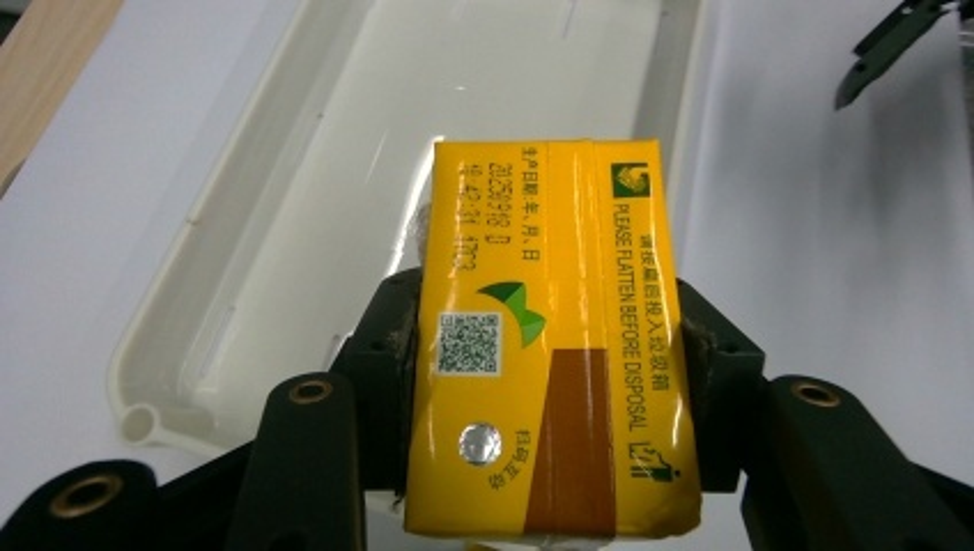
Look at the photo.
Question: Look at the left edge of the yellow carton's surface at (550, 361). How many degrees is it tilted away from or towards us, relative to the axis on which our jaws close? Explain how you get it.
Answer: Normal (right, down, forward): [-0.03, -0.37, -0.93]
Line between the fingertips: [1.00, 0.01, 0.00]
Result: 2° away

